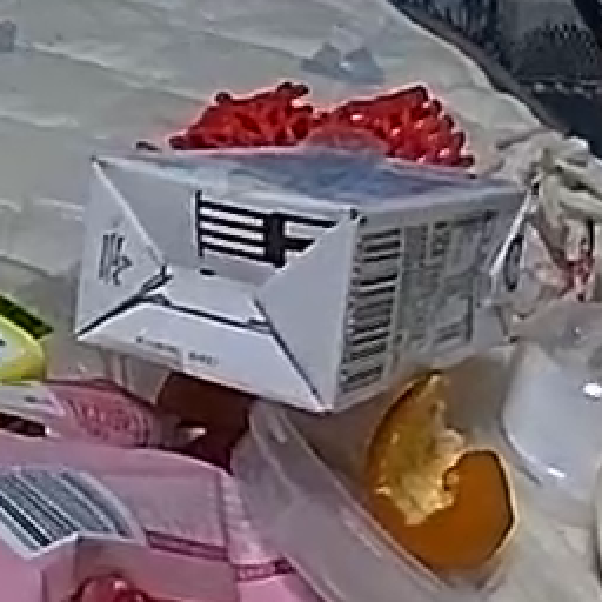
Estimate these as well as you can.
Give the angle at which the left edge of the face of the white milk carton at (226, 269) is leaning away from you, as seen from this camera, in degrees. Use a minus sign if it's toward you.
31
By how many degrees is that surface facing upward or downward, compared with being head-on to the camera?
Down by 7°
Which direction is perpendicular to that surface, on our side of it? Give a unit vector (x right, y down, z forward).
x=-0.47, y=0.12, z=-0.87
